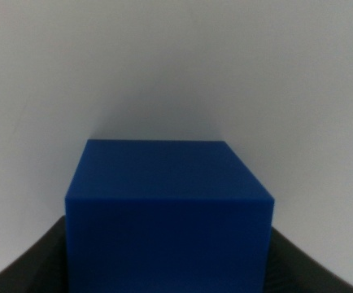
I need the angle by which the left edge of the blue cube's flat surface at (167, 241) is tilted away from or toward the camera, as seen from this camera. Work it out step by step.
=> Normal (right, down, forward): [0.13, 0.21, -0.97]
Result: 7° toward
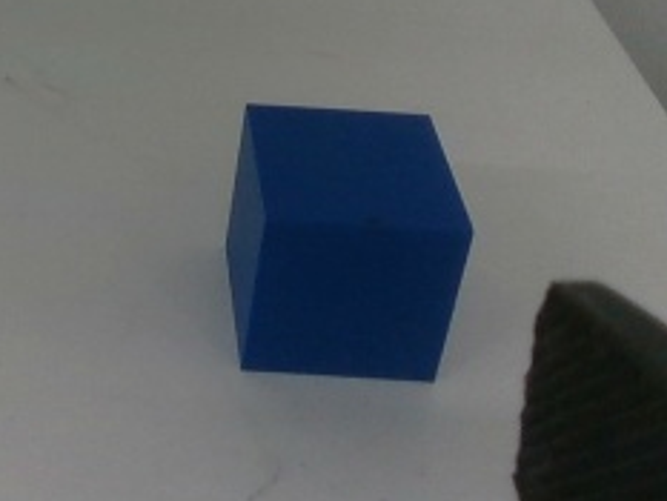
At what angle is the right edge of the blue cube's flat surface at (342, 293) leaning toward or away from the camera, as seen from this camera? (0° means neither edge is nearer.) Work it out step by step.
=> Normal (right, down, forward): [0.14, 0.68, -0.72]
Result: 12° away
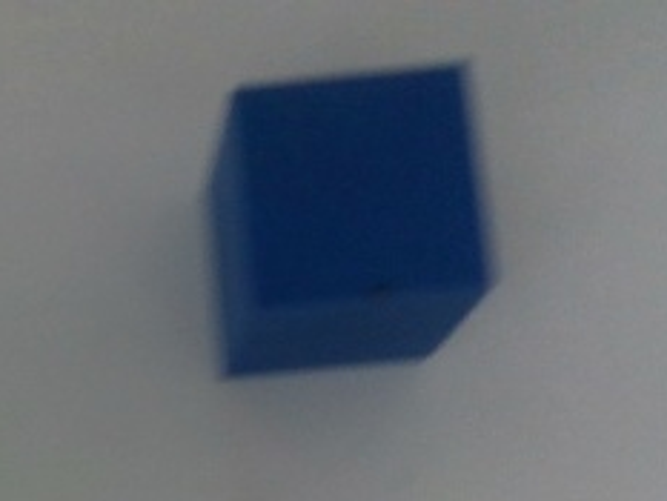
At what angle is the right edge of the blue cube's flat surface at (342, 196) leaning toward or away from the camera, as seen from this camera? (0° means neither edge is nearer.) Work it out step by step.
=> Normal (right, down, forward): [0.15, -0.42, -0.90]
Result: 10° away
